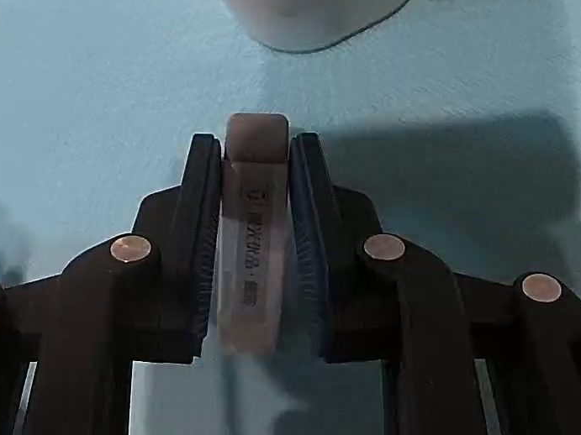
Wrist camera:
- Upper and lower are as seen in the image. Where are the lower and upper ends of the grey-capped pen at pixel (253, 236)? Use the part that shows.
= (249, 358) and (256, 113)
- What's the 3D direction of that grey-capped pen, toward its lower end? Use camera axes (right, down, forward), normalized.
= [-0.02, 0.99, 0.12]
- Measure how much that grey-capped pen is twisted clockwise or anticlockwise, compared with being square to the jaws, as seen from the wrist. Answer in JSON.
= {"direction": "clockwise", "degrees": 2}
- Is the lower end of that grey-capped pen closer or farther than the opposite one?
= farther
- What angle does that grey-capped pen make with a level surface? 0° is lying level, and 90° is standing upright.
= 12 deg
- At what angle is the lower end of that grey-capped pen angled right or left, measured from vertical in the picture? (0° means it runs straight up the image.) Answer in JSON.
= {"direction": "left", "degrees": 2}
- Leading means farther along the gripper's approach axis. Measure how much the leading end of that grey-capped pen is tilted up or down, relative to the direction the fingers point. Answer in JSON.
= {"direction": "up", "degrees": 60}
